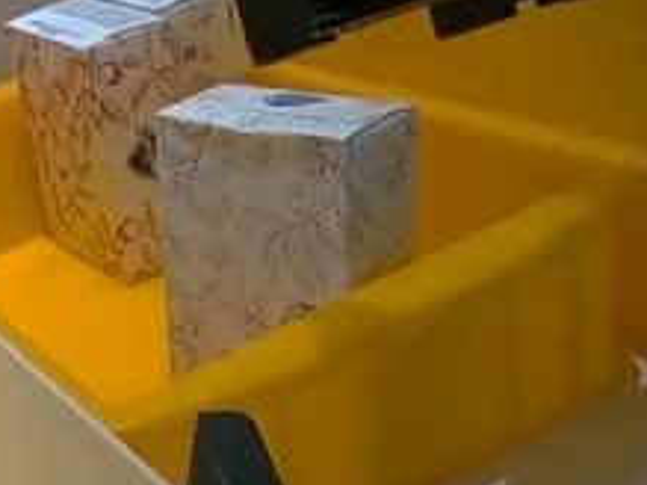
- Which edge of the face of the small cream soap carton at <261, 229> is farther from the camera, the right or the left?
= the left edge
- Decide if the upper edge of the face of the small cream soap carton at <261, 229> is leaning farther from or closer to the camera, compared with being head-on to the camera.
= closer to the camera
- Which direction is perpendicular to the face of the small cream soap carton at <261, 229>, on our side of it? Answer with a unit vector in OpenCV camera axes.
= (-0.54, 0.42, -0.73)
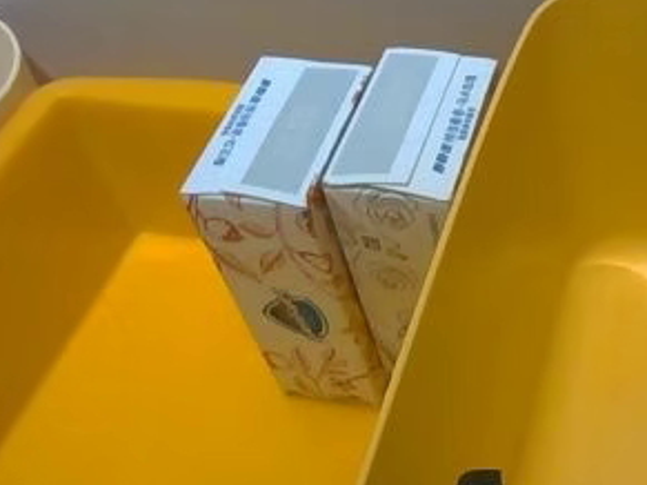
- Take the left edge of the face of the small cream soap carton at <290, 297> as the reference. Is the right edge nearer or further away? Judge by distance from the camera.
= nearer
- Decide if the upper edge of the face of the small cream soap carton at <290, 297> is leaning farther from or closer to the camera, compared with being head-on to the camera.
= closer to the camera
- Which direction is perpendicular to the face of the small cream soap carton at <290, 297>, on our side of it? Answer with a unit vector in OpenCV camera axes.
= (-0.31, 0.73, -0.61)
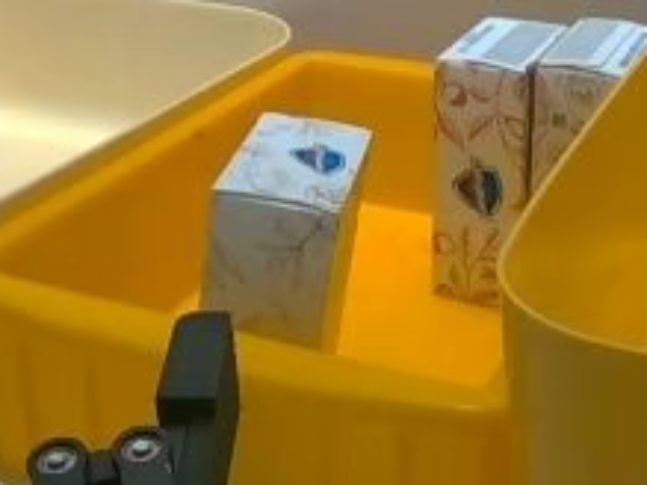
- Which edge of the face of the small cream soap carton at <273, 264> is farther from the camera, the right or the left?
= the left edge
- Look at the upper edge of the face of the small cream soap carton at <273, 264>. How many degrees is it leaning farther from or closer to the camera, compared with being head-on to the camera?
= closer to the camera by 28°
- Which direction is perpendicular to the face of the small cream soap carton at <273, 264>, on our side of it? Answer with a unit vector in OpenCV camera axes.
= (-0.16, 0.44, -0.88)
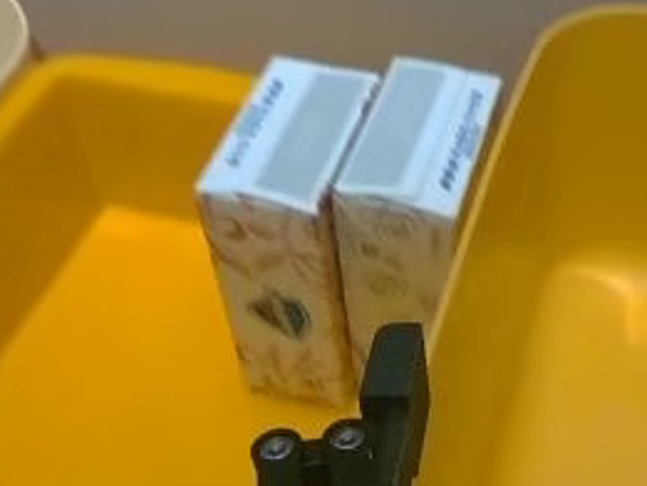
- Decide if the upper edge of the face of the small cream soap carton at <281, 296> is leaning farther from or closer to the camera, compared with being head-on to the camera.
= closer to the camera
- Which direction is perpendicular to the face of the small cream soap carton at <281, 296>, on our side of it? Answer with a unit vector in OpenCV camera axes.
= (-0.31, 0.73, -0.61)
